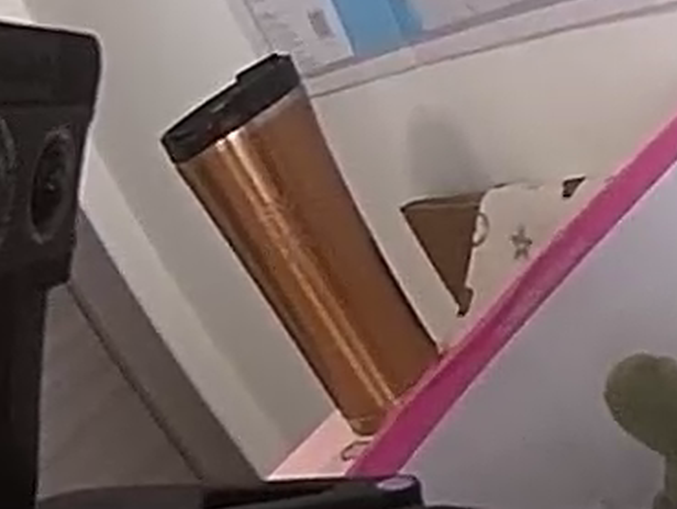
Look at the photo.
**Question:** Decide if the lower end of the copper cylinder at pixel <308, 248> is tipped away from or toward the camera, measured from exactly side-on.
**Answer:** Away from the camera

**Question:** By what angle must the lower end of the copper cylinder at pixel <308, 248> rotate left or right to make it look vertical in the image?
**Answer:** Turn it 30° left

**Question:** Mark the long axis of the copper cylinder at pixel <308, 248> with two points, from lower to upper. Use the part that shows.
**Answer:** <405, 407> and <220, 84>

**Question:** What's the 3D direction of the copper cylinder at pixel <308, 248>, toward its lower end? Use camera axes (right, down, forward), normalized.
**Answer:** x=0.51, y=0.82, z=0.28

